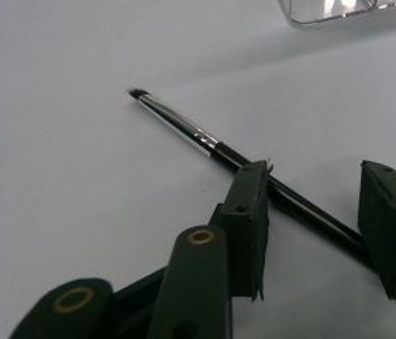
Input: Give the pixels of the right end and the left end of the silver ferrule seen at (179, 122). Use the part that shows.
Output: (216, 146) and (139, 97)
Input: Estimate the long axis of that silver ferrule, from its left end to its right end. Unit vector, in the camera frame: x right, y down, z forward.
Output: x=0.73, y=0.51, z=-0.47
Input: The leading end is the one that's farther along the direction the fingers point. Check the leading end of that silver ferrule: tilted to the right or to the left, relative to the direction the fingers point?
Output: To the left.
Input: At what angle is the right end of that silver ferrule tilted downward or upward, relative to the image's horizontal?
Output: Downward by 32 deg.
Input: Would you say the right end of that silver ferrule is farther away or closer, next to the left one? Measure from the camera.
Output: Closer.
